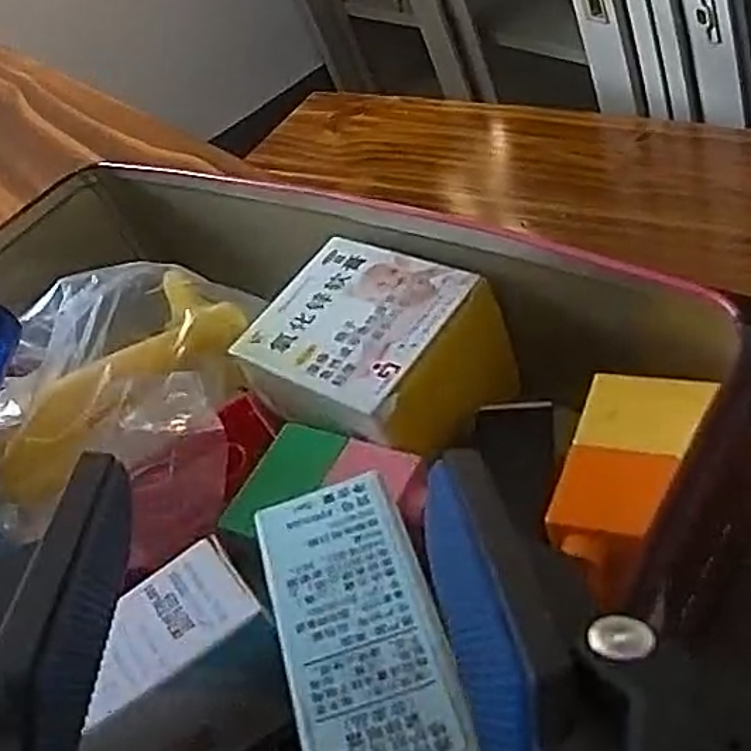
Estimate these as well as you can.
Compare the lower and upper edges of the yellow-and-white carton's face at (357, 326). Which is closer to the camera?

The lower edge

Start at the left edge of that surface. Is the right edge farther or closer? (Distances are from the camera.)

Closer

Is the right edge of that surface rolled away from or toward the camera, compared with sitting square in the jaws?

Toward

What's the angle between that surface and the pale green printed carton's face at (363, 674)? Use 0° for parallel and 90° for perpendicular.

7°

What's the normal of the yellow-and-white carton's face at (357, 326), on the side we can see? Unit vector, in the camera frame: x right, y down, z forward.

(-0.34, -0.62, -0.70)

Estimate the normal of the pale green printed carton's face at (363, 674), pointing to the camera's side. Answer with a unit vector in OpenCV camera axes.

(-0.29, -0.72, -0.63)

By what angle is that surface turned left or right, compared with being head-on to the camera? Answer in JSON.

{"direction": "left", "degrees": 19}

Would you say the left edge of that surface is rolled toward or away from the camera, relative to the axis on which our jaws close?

Away

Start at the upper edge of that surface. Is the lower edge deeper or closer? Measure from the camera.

Closer

